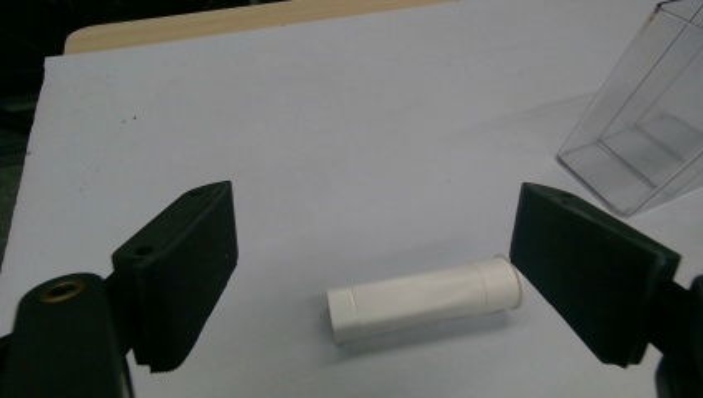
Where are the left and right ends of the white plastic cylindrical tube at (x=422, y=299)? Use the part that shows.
(x=330, y=317) and (x=520, y=280)
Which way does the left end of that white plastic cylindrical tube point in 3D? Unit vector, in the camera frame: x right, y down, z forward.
[-0.98, 0.14, -0.14]
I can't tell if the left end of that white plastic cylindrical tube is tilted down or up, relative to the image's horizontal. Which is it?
down
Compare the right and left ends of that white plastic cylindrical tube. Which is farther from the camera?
right
